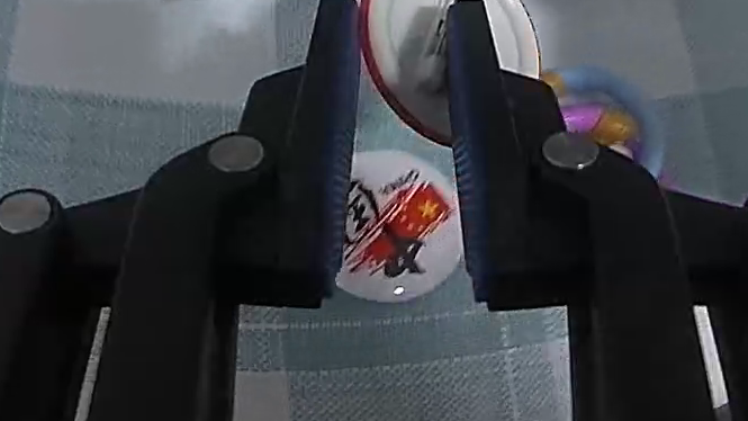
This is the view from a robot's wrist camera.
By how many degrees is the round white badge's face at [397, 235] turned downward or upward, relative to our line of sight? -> up by 7 degrees
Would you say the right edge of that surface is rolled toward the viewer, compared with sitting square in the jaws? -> no
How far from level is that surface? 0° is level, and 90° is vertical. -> 2 degrees
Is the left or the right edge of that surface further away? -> right
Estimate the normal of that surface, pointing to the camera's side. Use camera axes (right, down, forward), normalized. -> (0.23, -0.16, -0.96)
